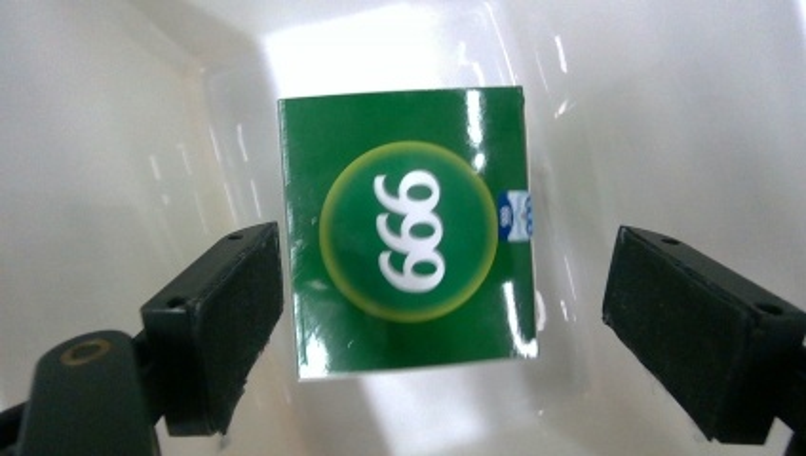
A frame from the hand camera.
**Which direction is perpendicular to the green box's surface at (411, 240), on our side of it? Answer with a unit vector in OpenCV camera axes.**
(0.04, 0.02, -1.00)

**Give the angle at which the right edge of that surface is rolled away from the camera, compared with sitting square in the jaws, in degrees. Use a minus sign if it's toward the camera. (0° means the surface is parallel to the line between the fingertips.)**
2

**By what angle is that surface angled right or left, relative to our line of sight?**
4° right

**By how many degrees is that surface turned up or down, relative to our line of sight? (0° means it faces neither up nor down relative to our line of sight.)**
3° down

